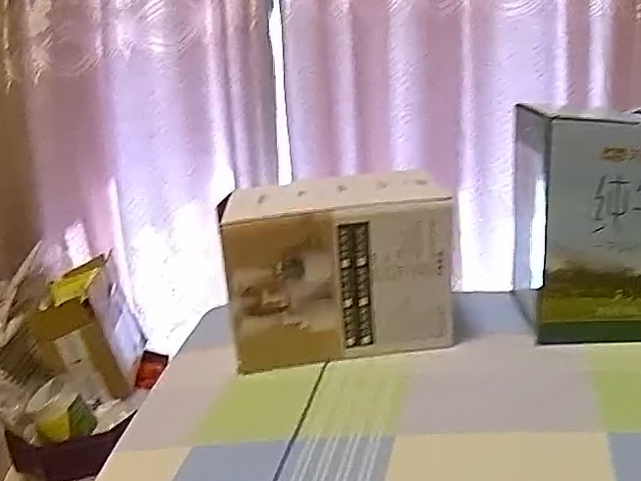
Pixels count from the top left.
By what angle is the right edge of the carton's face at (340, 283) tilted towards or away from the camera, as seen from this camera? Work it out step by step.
Normal (right, down, forward): (0.05, 0.25, -0.97)
Result: away from the camera by 5°
